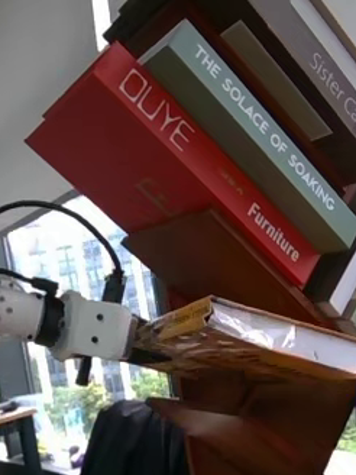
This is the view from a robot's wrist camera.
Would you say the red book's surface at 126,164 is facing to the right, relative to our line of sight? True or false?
false
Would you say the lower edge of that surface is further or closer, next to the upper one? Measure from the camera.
further
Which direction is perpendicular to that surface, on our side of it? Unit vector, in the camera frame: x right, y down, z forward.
x=-0.39, y=0.73, z=-0.56
